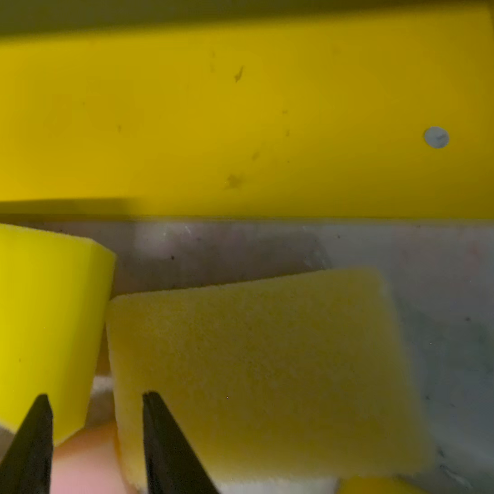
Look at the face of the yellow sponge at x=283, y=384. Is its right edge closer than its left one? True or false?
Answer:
false
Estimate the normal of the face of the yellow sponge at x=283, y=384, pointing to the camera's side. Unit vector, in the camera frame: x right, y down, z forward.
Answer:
[0.32, -0.16, -0.93]
